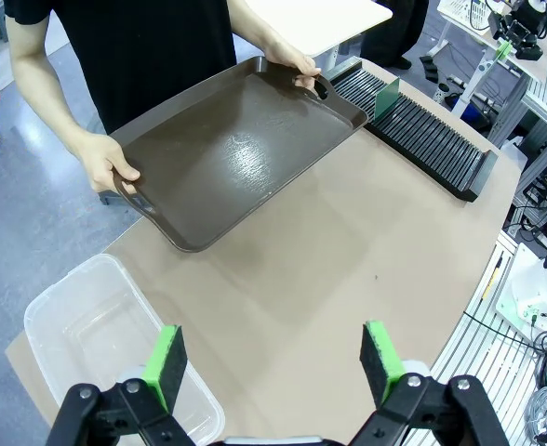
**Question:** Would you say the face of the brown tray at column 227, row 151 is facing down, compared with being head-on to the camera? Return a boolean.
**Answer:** False

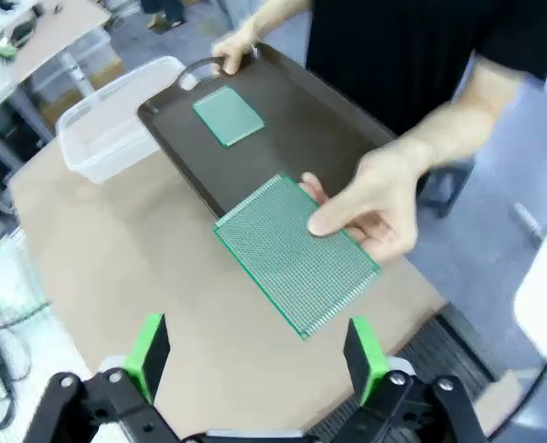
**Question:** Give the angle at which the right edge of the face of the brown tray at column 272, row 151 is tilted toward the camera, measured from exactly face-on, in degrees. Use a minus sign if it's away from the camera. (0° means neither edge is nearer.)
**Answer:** 2

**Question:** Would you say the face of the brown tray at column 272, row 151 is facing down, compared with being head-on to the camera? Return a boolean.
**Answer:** False

